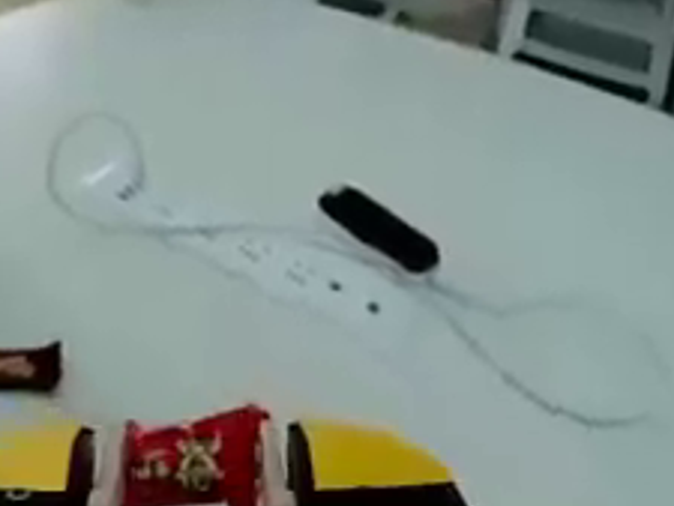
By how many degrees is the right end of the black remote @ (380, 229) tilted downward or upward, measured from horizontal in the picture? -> Downward by 35 degrees.
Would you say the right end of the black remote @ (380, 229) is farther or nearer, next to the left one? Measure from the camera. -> Nearer.
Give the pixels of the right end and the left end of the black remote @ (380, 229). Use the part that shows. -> (436, 268) and (324, 190)
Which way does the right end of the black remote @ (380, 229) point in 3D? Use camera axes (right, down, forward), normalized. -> x=0.70, y=0.53, z=-0.48
